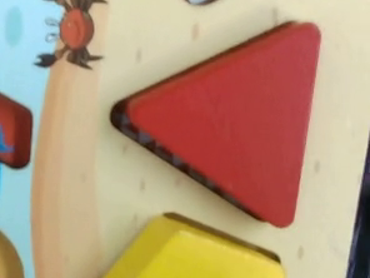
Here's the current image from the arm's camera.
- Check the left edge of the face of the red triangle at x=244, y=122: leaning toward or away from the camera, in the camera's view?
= Toward the camera.
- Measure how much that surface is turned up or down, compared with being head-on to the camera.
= 4° down.
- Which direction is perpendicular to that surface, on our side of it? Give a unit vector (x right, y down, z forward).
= x=0.17, y=0.09, z=-0.98
